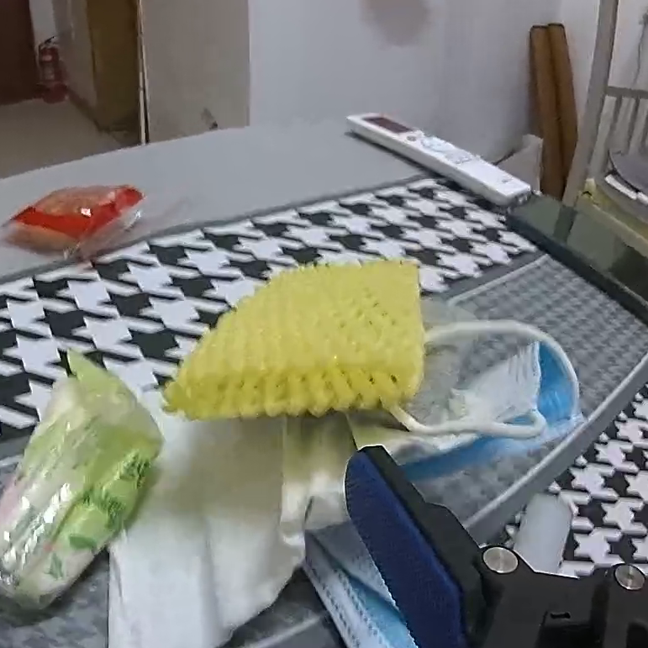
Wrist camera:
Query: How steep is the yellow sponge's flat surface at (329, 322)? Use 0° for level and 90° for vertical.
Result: 20°
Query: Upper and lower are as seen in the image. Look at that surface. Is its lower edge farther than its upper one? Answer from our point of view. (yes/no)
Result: No
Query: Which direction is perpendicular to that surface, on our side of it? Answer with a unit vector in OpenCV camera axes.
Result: (-0.06, -0.92, -0.38)
